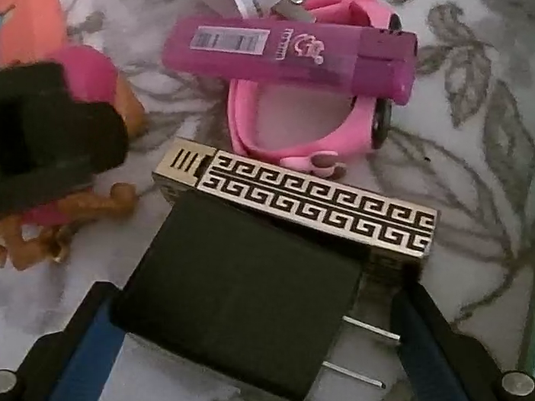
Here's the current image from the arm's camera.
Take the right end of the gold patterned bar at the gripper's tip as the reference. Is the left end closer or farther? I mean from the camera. Farther.
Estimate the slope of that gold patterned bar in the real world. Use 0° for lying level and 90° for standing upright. 0 deg.
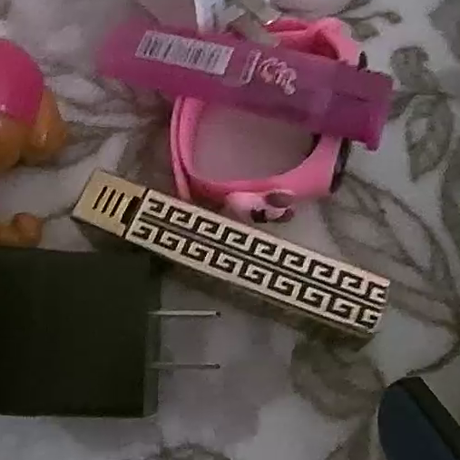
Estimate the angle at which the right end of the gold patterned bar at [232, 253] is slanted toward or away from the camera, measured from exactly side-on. 6 deg toward the camera.
